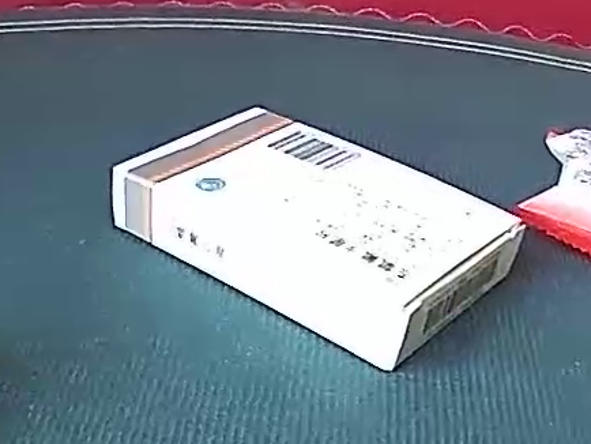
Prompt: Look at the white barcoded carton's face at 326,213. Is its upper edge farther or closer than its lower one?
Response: farther

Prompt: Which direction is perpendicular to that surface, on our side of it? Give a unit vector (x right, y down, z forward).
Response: (0.06, -0.85, -0.52)

